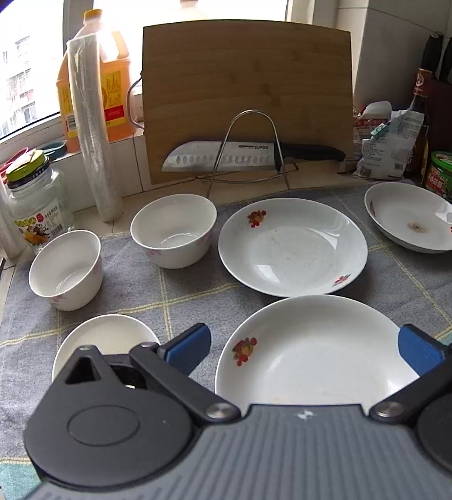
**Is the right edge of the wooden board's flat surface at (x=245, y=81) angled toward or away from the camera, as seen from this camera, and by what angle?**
Away from the camera by 15 deg

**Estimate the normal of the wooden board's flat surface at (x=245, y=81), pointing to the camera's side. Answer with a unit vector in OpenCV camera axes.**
(0.21, 0.37, -0.91)

